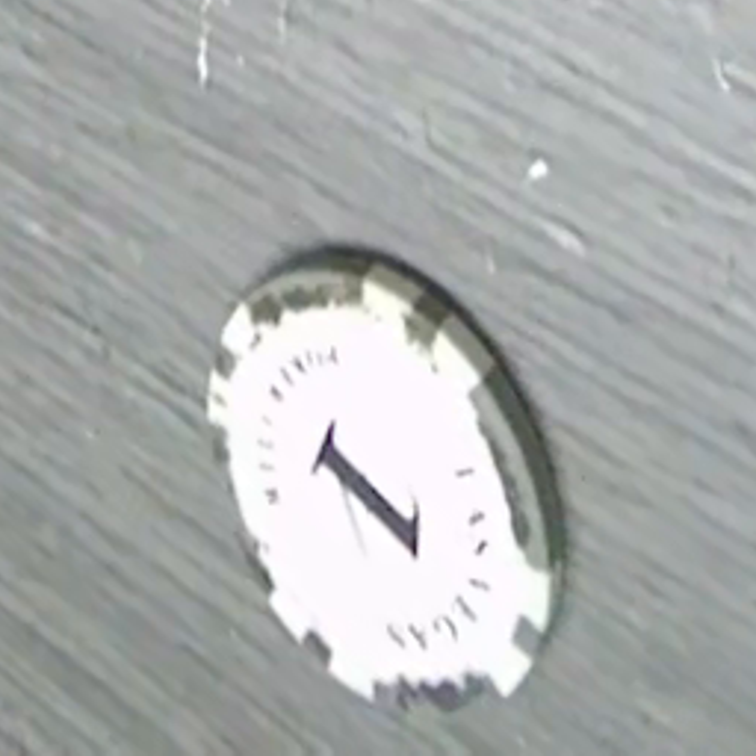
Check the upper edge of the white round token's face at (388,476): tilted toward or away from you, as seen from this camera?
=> toward me
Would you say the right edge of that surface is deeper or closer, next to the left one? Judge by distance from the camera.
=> closer
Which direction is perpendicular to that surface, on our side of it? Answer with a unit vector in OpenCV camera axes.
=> x=-0.52, y=0.47, z=-0.71
